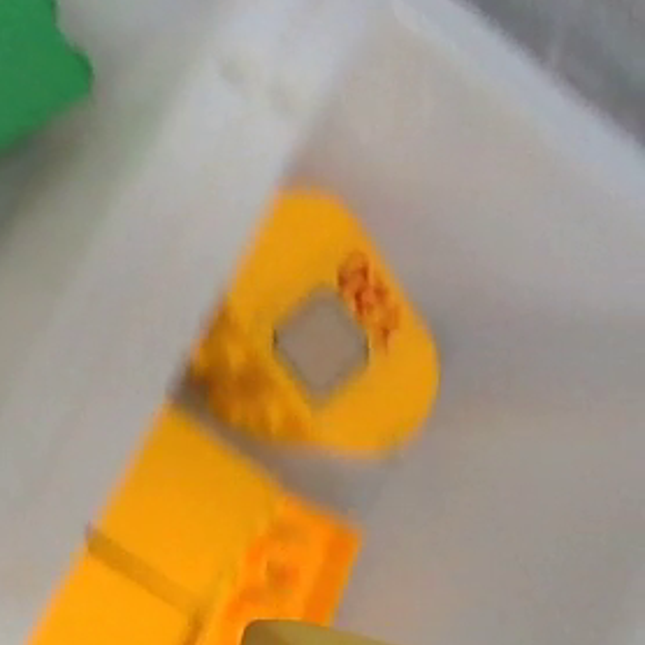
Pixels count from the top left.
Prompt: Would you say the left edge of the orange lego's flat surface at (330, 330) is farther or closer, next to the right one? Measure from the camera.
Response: Closer

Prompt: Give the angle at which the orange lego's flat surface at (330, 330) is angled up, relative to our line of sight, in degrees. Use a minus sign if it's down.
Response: 2

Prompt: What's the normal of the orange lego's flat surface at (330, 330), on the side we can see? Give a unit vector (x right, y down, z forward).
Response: (0.62, -0.04, -0.79)

